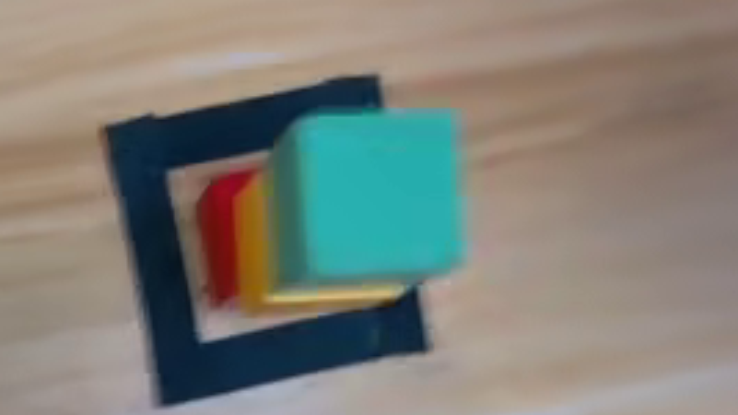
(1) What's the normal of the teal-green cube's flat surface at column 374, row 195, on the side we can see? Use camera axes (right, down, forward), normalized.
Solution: [0.33, -0.15, -0.93]
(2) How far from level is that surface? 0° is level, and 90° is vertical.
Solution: 4 degrees
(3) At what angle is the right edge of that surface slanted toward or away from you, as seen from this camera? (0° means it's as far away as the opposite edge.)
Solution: 20 degrees away from me
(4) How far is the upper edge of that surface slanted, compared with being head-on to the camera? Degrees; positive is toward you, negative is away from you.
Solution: -10
